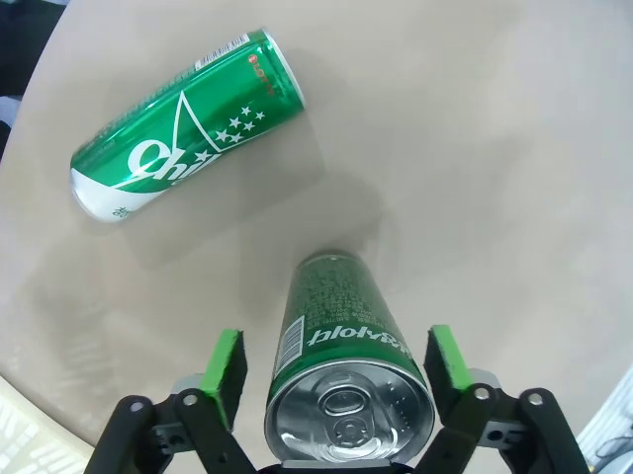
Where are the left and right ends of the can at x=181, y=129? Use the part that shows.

x=81, y=205 and x=288, y=64

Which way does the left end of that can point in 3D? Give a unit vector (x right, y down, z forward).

x=-0.87, y=0.48, z=0.08

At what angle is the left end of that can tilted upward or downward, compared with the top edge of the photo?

downward by 34 degrees

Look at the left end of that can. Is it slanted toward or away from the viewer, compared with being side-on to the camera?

away from the viewer

